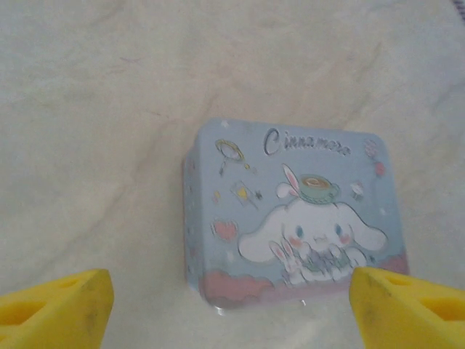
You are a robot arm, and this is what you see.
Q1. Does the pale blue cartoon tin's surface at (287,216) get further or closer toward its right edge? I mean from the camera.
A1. further

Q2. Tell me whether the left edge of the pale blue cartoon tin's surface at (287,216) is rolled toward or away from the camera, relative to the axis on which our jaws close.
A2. toward

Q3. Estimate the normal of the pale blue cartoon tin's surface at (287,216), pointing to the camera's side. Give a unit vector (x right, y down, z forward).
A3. x=0.35, y=-0.24, z=-0.91

